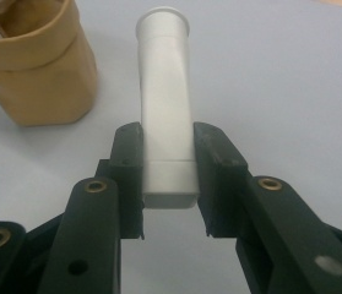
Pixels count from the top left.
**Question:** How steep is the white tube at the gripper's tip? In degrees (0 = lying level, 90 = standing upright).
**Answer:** 6°

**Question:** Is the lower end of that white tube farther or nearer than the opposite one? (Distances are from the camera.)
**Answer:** nearer

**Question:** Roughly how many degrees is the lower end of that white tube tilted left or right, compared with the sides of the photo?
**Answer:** right by 3°

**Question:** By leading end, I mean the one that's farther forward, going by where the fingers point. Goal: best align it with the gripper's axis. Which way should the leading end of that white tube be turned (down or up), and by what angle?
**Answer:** turn it down by 44°

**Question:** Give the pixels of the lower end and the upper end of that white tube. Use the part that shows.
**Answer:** (171, 208) and (159, 7)

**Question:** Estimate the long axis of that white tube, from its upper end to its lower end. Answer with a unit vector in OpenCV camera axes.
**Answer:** [0.06, 0.88, -0.47]

